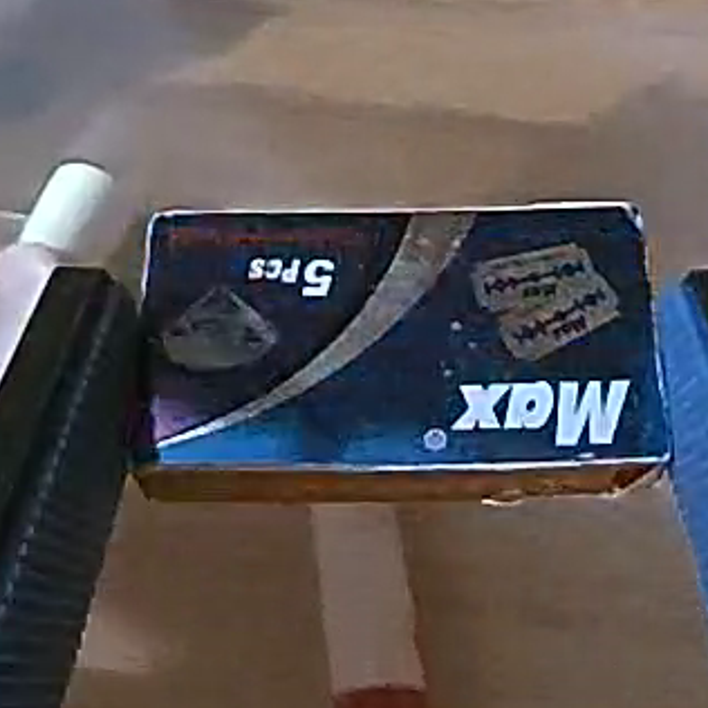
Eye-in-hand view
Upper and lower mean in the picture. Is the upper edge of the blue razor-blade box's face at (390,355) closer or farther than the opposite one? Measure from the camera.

Farther.

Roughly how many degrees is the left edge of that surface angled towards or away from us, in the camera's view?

1 degree away from us.

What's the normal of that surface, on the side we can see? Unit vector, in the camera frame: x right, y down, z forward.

(-0.03, -0.40, -0.92)

